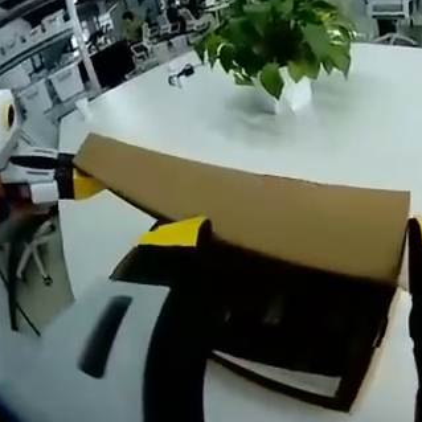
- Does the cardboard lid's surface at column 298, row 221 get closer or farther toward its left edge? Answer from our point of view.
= Farther.
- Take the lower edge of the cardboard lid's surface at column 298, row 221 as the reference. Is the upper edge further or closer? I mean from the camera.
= Further.
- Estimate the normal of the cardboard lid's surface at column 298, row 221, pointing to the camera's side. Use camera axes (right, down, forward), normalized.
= x=-0.51, y=-0.39, z=-0.77
